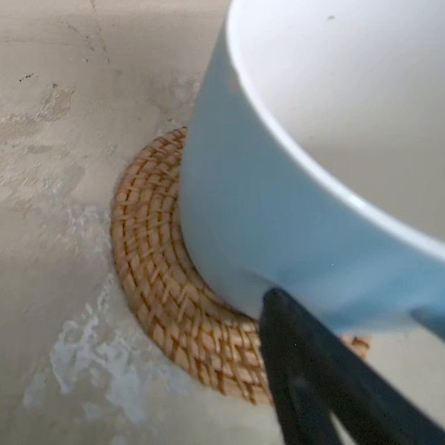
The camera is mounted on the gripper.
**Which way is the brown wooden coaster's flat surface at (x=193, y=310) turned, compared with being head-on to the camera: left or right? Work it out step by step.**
Normal (right, down, forward): [0.26, -0.36, -0.90]
Result: Right.

